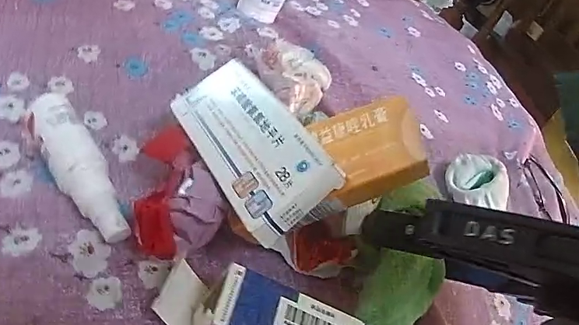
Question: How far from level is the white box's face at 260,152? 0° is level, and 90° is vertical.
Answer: 50 degrees

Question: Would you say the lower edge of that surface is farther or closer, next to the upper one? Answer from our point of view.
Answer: closer

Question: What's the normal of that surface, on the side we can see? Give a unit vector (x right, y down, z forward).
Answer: [-0.36, -0.50, -0.79]

